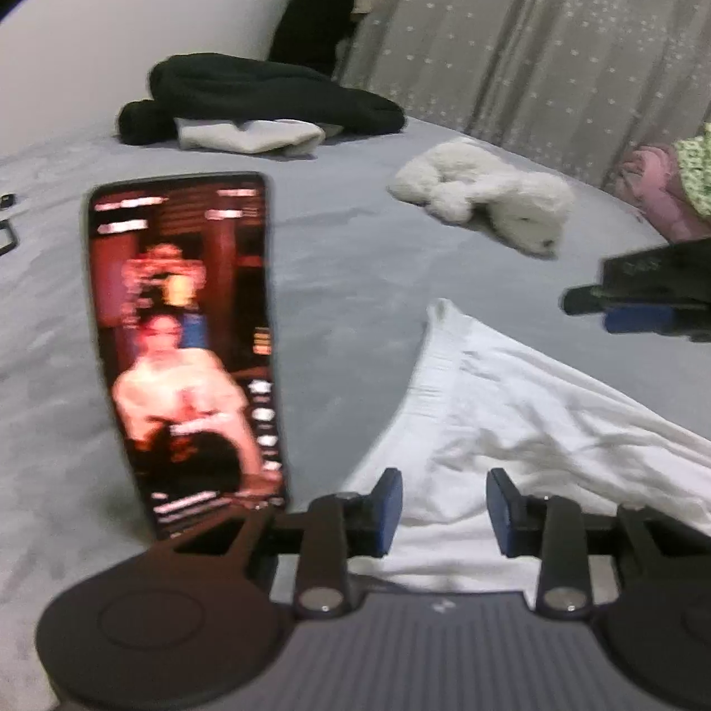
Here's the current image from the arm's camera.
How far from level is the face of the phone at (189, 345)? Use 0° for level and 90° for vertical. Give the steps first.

Normal (right, down, forward): (0.53, 0.28, -0.80)
Up: (0.18, -0.74, -0.64)
Result: 66 deg

